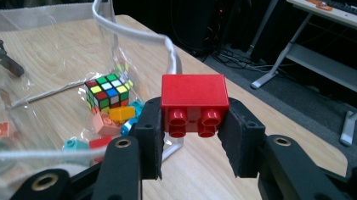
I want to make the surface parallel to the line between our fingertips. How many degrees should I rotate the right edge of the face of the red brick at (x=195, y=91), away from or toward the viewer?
turn it toward the viewer by 4°
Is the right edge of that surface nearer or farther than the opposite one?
farther
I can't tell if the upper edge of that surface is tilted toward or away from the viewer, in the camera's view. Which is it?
away
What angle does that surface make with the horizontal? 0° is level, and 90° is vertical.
15°
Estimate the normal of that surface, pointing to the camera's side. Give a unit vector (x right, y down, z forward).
x=0.08, y=-0.55, z=-0.83
